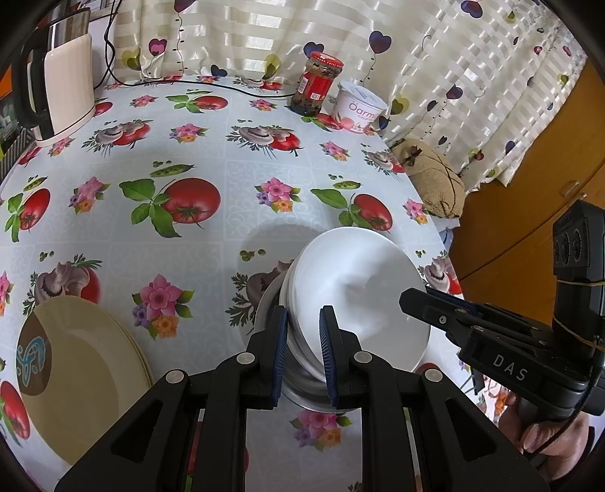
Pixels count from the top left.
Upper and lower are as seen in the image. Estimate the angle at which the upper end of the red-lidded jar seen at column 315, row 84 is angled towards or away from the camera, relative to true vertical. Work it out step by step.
Ends: upper column 329, row 55; lower column 301, row 115
Axis, lower to upper (right, down, forward): x=0.34, y=-0.49, z=-0.80
Up: x=0.34, y=-0.50, z=-0.80
Result: 0°.
